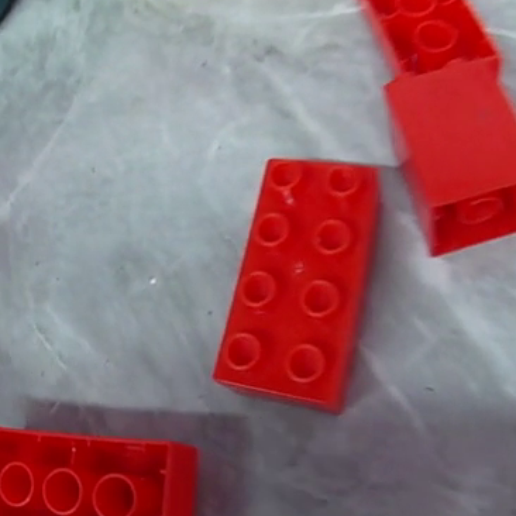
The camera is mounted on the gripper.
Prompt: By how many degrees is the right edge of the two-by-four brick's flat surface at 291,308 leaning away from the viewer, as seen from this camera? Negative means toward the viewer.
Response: -13

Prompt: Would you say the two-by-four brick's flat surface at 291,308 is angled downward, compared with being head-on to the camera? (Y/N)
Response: N

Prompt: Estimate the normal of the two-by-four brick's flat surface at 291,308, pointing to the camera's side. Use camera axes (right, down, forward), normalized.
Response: (-0.27, -0.39, -0.88)

